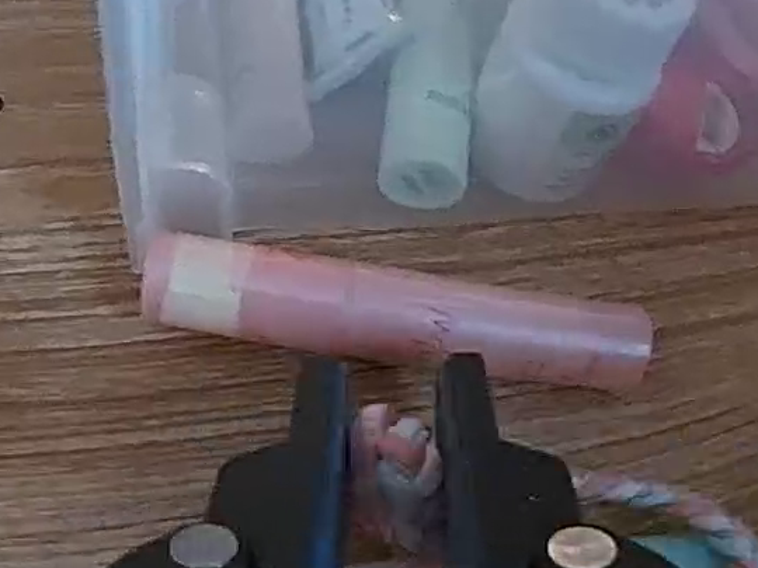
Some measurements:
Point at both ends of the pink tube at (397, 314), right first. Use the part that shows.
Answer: (651, 352) and (144, 267)
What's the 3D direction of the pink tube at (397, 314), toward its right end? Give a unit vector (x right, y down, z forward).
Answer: [0.98, 0.17, 0.11]
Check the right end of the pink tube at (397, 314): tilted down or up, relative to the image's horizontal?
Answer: down
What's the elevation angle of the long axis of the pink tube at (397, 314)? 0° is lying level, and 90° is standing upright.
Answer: 1°
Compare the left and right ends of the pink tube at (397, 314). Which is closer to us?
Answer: left
